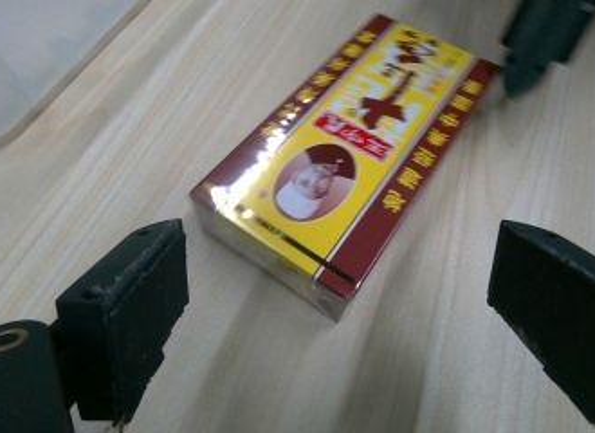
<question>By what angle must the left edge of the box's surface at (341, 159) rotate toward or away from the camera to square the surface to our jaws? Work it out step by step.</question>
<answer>Normal (right, down, forward): x=0.03, y=-0.48, z=-0.88
Line between the fingertips: x=1.00, y=0.00, z=-0.02
Result: Turn it 2° away from the camera.</answer>
